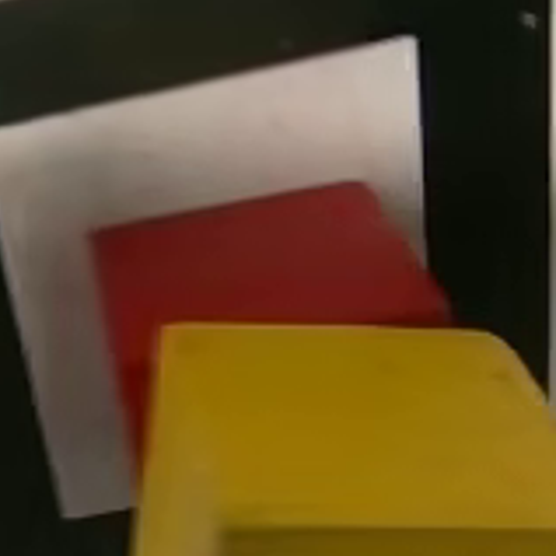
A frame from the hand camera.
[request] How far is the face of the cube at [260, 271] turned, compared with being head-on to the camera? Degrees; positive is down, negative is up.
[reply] -62
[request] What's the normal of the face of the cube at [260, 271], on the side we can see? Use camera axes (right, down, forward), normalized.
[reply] [-0.06, -0.88, -0.47]
